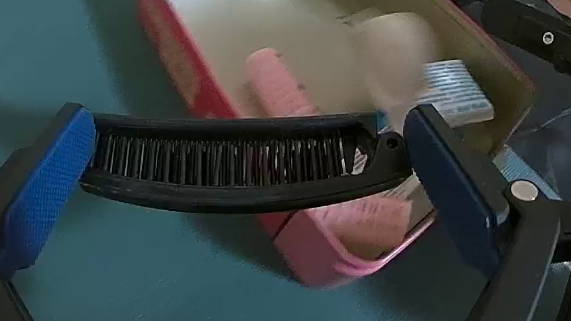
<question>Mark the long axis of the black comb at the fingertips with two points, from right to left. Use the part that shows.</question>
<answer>408,147 and 80,164</answer>
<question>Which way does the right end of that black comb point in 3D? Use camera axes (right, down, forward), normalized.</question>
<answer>[0.99, -0.08, 0.10]</answer>
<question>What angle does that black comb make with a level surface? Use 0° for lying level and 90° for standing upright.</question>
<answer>9°</answer>
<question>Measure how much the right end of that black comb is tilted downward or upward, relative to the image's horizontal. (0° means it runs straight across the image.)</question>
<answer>Up by 3°</answer>
